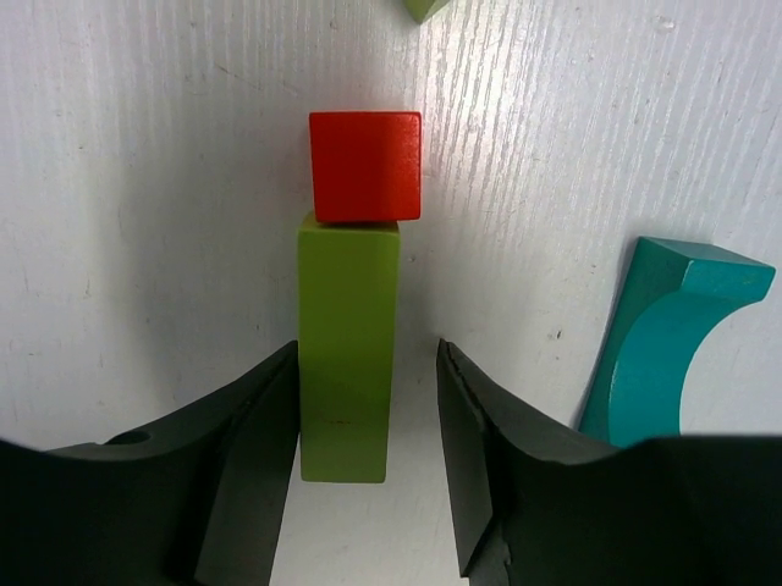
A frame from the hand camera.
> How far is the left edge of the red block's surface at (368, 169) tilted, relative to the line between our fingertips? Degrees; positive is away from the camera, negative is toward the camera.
-3
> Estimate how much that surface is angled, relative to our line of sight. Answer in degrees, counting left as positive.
0
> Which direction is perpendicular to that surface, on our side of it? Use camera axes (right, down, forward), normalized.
(0.04, 0.33, -0.94)
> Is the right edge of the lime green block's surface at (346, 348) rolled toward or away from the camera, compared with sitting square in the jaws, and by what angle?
2° away
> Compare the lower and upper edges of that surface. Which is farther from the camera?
lower
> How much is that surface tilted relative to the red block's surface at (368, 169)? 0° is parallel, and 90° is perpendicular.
1°
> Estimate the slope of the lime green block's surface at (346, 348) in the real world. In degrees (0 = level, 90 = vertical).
0°
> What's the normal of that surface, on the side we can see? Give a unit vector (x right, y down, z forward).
(0.03, 0.34, -0.94)
